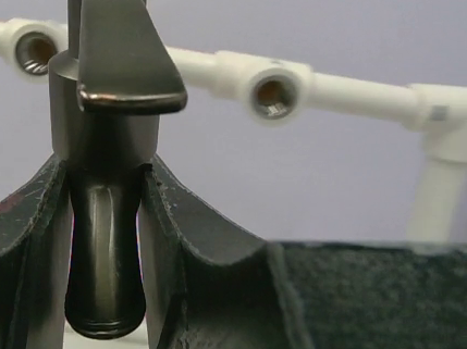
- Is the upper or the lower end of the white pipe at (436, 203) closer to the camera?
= the upper end
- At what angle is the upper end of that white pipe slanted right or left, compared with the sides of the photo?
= 17 deg right
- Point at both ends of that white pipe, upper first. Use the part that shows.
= (449, 160) and (423, 246)
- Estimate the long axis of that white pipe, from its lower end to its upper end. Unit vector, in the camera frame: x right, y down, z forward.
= (0.17, -0.92, -0.36)
